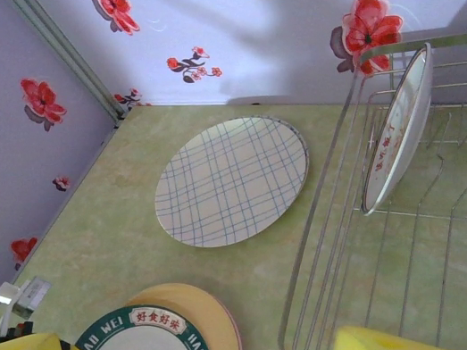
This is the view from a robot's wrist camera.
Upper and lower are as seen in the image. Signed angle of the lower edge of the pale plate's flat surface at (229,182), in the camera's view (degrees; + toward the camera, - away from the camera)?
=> 39
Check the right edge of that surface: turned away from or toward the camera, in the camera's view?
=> toward the camera
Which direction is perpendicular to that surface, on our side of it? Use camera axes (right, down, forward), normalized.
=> x=-0.35, y=-0.60, z=-0.72
